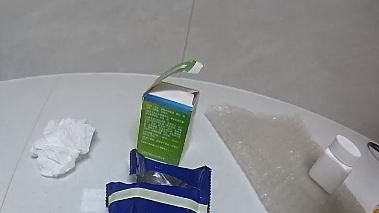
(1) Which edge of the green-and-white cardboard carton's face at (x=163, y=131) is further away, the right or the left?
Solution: left
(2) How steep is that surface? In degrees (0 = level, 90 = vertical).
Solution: 90 deg
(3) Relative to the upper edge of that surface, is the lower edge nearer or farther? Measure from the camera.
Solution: farther
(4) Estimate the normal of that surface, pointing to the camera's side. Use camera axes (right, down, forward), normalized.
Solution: [-0.26, 0.40, -0.88]
